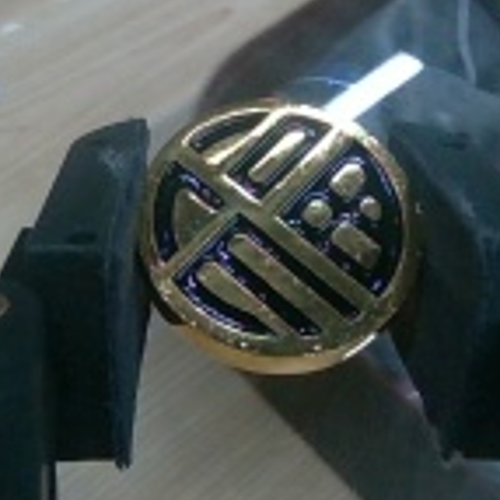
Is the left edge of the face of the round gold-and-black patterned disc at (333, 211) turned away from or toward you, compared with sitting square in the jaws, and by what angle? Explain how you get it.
Normal (right, down, forward): x=0.05, y=-0.26, z=-0.96
Line between the fingertips: x=1.00, y=0.00, z=0.07
Result: away from me by 1°
